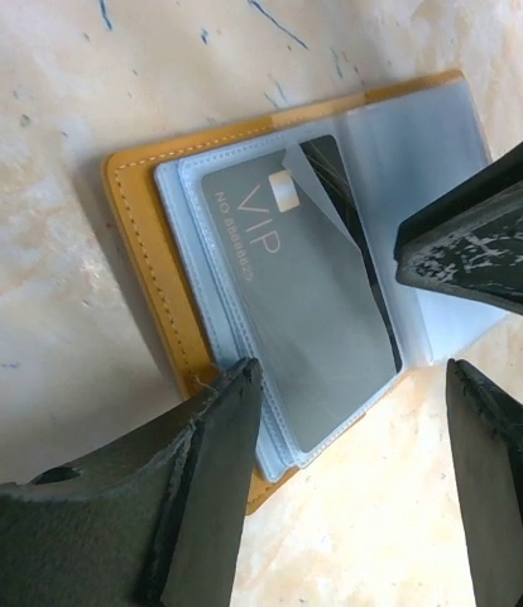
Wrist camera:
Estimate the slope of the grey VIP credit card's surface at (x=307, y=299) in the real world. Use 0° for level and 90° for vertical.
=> 2°
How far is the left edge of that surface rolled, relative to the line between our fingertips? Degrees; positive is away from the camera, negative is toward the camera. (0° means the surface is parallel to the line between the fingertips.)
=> -43
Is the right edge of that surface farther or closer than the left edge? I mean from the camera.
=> farther
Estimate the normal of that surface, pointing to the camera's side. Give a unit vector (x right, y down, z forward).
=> x=0.56, y=-0.02, z=-0.83
